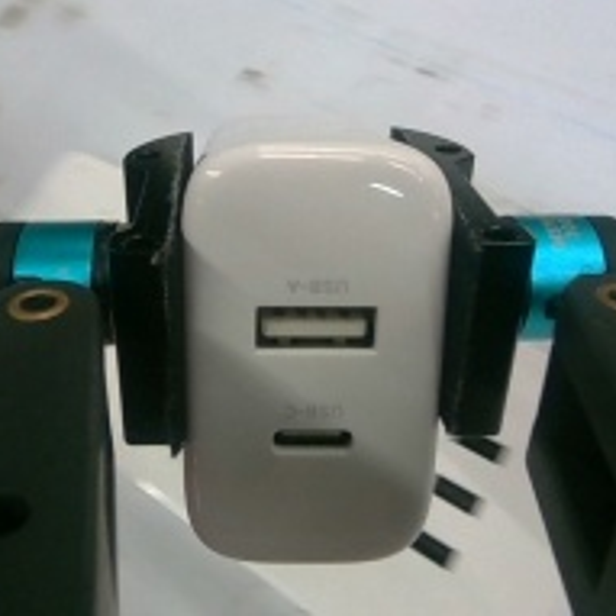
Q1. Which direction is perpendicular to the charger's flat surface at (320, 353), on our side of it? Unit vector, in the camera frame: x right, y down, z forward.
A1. (0.06, 0.35, -0.93)

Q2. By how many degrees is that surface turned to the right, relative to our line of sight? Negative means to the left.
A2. 5

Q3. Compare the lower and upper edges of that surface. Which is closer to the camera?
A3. Upper.

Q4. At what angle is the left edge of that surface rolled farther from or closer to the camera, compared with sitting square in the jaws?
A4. 2° farther.

